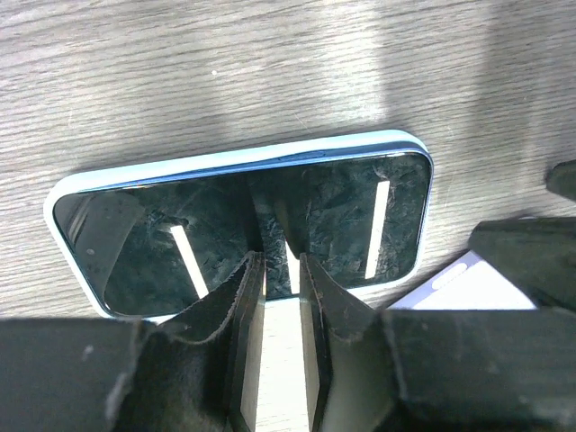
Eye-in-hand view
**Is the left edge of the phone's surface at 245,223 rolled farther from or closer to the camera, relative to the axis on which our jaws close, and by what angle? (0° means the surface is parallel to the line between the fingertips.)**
6 degrees closer

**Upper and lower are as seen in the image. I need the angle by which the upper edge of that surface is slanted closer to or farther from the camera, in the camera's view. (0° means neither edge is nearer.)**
31 degrees closer

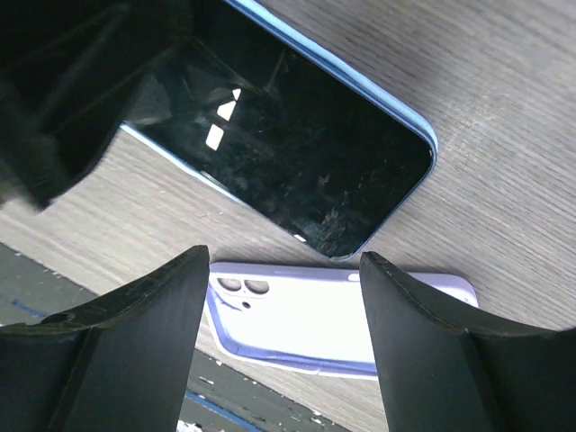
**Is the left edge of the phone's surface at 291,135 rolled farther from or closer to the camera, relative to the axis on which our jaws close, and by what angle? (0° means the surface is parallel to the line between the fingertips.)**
15 degrees farther

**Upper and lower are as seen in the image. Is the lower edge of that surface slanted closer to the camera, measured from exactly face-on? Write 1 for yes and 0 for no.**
0

